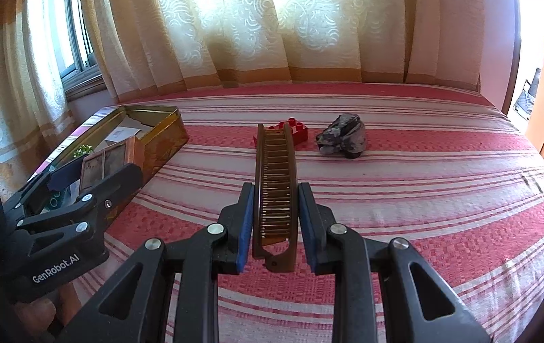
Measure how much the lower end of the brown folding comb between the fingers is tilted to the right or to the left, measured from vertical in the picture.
0 degrees
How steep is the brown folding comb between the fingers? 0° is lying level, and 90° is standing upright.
16 degrees
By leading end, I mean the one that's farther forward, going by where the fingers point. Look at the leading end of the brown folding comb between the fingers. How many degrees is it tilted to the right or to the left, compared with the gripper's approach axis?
to the right by 1 degree
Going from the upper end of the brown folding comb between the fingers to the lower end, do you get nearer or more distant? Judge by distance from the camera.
nearer
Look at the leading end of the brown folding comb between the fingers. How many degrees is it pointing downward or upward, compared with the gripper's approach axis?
upward by 35 degrees
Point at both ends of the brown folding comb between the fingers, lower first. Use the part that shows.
(x=275, y=272) and (x=276, y=123)
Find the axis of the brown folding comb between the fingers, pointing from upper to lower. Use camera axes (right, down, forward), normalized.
(-0.02, 0.86, -0.50)
